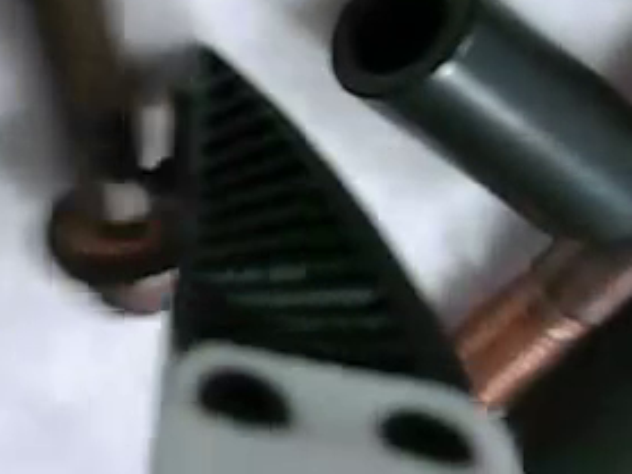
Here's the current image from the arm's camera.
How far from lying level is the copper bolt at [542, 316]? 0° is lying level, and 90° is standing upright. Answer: 7°.
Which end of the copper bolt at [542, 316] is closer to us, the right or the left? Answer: Right.
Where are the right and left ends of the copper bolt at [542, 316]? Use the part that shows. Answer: [624, 247] and [462, 383]
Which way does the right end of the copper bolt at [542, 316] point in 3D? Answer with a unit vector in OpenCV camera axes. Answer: (0.61, -0.64, -0.47)
